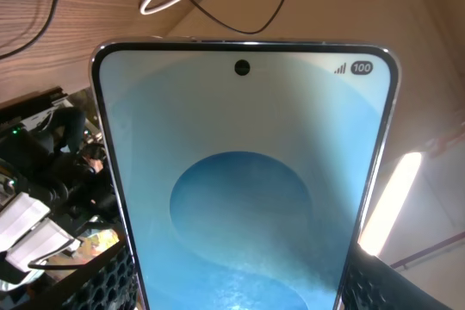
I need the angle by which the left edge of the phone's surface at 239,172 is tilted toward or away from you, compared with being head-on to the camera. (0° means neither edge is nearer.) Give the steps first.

Normal (right, down, forward): [-0.05, 0.43, -0.90]
Result: 2 degrees away from me

